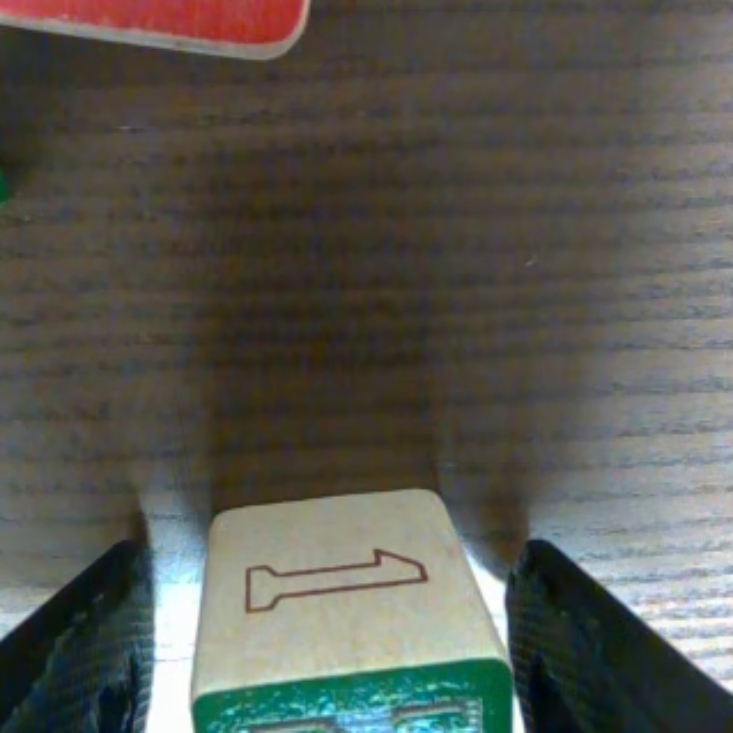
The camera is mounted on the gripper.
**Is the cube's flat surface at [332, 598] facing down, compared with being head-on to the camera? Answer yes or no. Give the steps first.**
Normal (right, down, forward): (-0.06, -0.92, -0.38)
Result: no

